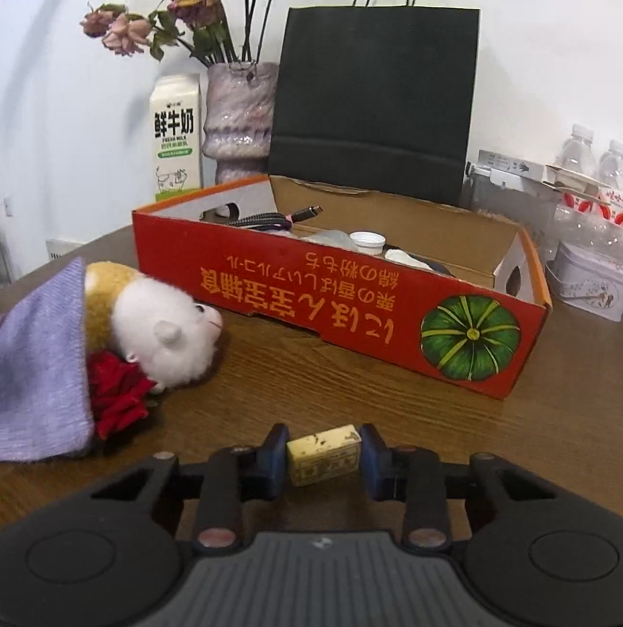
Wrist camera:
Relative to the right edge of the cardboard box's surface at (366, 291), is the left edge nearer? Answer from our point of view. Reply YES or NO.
NO
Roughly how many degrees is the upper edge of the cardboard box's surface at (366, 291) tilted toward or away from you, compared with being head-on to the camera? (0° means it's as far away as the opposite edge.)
25° toward.
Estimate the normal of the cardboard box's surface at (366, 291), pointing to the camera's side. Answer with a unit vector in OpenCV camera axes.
(-0.46, 0.45, -0.77)
